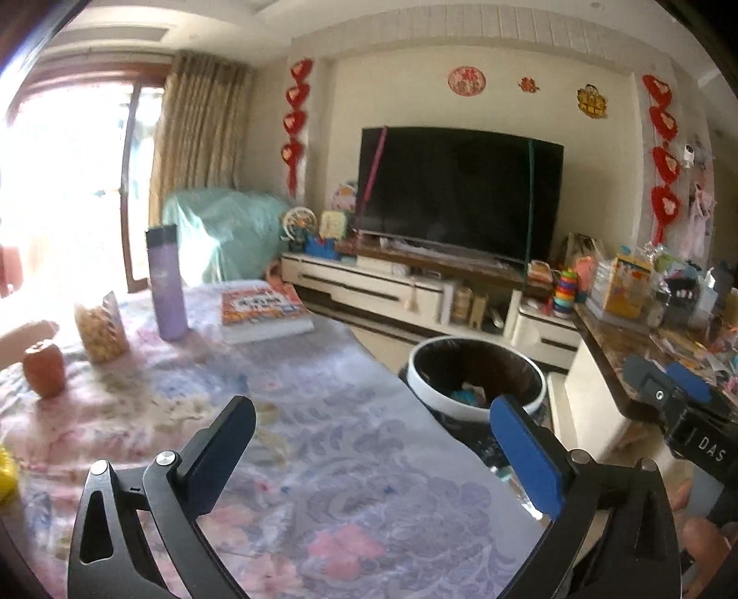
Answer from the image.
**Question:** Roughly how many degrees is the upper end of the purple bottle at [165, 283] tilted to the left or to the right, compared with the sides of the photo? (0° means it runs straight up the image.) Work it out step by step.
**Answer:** Ends: upper [162, 225]; lower [174, 340]
Result: to the left by 6°

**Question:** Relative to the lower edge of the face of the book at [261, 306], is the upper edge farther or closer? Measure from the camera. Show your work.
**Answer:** Normal (right, down, forward): [0.10, -0.93, -0.36]
Result: farther

